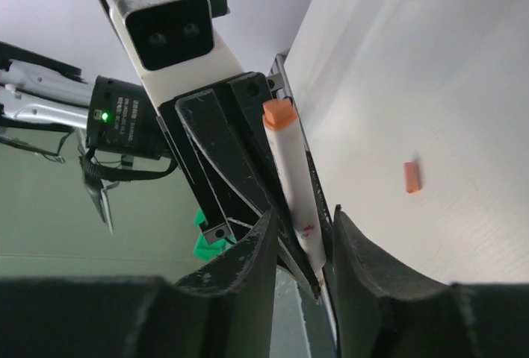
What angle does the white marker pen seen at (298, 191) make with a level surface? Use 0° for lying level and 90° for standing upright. 33 degrees
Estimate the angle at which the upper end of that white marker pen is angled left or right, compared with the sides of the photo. 14 degrees left
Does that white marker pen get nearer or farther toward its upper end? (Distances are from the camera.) nearer
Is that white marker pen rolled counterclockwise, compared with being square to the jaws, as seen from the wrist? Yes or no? yes
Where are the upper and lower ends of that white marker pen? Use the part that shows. (276, 99) and (322, 285)
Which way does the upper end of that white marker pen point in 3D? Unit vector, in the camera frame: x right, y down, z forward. (-0.25, -0.76, -0.60)
